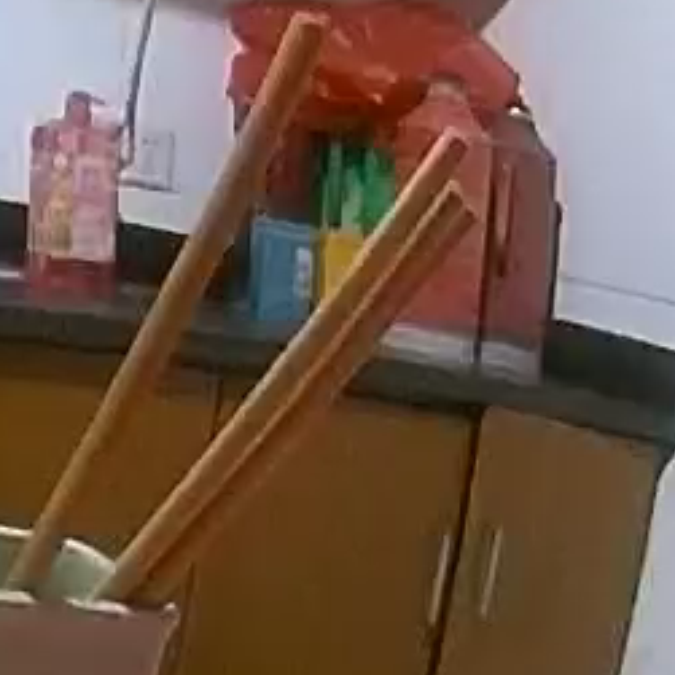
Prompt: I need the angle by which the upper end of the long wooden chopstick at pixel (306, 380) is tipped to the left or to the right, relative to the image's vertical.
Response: 38° right

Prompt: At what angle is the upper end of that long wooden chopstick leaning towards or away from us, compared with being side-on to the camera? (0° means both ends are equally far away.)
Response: 6° towards

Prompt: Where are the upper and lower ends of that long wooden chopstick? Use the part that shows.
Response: (479, 152) and (121, 605)

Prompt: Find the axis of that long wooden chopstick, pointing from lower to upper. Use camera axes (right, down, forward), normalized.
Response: x=0.65, y=-0.76, z=-0.07

